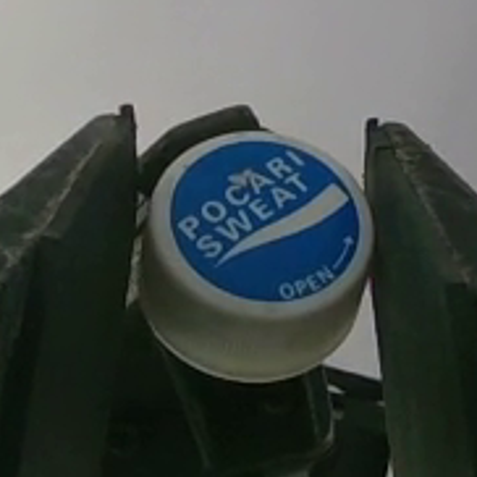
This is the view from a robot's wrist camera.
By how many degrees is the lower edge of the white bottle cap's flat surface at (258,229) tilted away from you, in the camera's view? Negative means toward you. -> -29
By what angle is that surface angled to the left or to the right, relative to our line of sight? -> 2 degrees to the left
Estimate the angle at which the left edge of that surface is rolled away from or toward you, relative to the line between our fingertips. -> 2 degrees away from me
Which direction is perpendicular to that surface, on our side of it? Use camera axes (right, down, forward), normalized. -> (-0.04, -0.47, -0.88)
